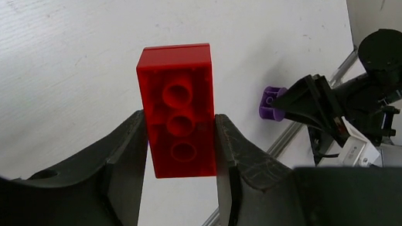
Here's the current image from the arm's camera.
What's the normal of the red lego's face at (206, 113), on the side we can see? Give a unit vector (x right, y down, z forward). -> x=0.04, y=0.52, z=-0.85
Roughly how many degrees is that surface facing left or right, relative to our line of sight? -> right by 4°
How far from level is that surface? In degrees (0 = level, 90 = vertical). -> 45°
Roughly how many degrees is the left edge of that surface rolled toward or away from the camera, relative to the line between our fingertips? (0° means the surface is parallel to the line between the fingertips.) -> toward by 2°
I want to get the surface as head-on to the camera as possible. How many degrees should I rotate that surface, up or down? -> turn it up by 32°
